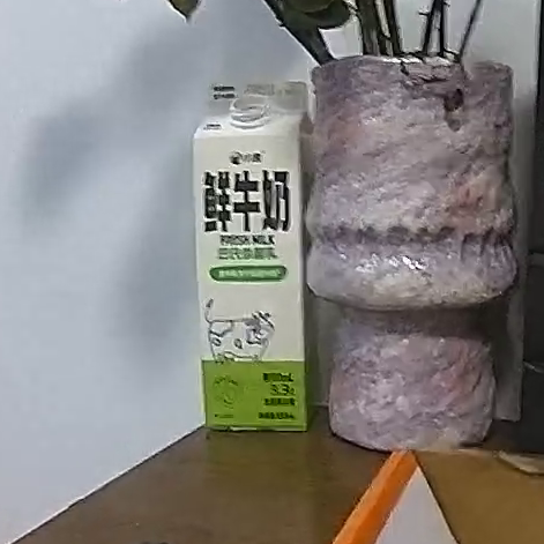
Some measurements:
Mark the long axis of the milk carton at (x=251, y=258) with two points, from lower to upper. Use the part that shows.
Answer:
(x=262, y=432) and (x=245, y=84)
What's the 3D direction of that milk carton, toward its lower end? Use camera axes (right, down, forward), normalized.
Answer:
x=0.05, y=0.99, z=0.10
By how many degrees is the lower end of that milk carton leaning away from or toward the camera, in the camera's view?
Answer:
away by 5 deg
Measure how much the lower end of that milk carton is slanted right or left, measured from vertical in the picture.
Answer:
right by 3 deg
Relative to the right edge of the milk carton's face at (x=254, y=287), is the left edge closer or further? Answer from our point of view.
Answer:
further
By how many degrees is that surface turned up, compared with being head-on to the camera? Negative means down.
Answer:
-8
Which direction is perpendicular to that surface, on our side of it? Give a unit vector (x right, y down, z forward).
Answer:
x=-0.20, y=0.11, z=-0.97
